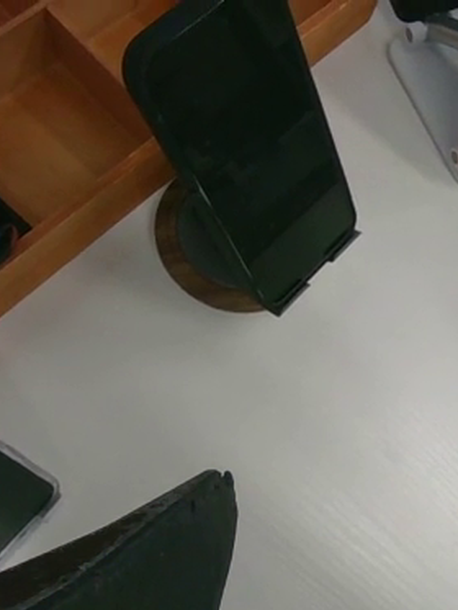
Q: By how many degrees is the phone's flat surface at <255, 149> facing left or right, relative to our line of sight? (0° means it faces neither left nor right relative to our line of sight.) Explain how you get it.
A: Normal (right, down, forward): (0.61, 0.44, -0.66)
Result: right by 41 deg
